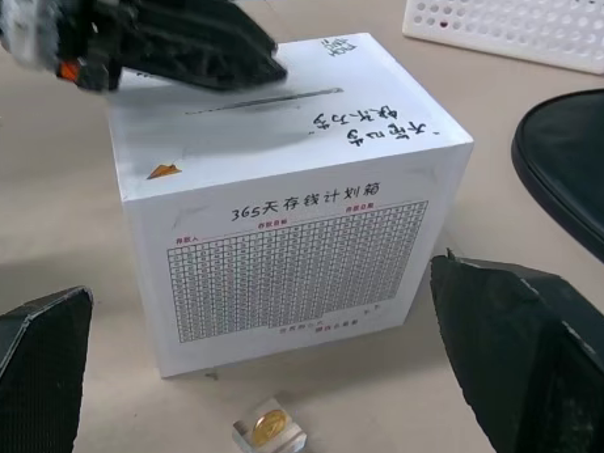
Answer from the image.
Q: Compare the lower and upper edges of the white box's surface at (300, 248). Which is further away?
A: The lower edge.
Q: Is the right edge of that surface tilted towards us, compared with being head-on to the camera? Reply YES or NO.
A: NO
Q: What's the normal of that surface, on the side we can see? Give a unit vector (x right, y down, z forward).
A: [0.33, 0.60, -0.73]
